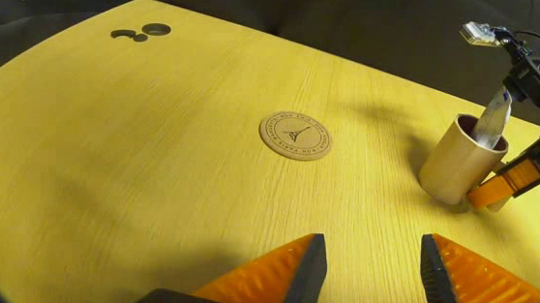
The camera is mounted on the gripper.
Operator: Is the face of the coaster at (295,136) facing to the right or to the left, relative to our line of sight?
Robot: Right
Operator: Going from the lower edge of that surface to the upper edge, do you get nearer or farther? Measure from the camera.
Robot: Farther
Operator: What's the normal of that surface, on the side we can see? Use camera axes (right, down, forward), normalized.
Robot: x=0.26, y=-0.69, z=-0.68
